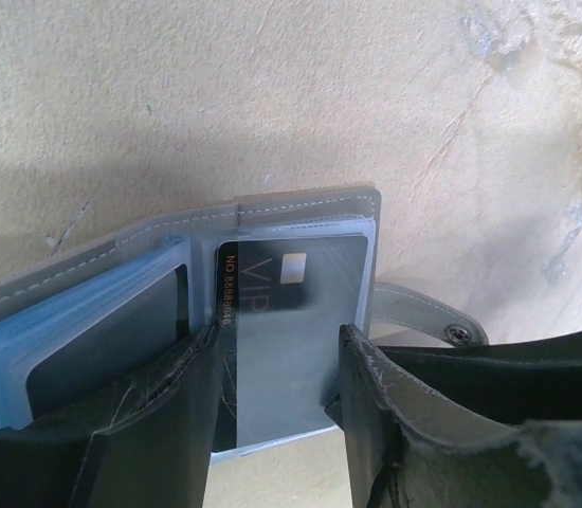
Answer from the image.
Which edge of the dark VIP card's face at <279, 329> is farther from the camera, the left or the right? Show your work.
Normal (right, down, forward): x=0.46, y=0.34, z=-0.82
Result: the right edge

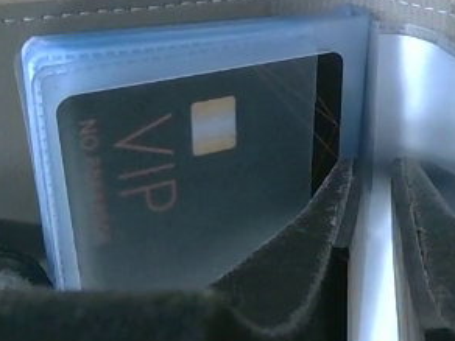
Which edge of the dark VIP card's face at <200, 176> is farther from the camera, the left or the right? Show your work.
Normal (right, down, forward): x=0.42, y=0.42, z=-0.81
Result: the right edge

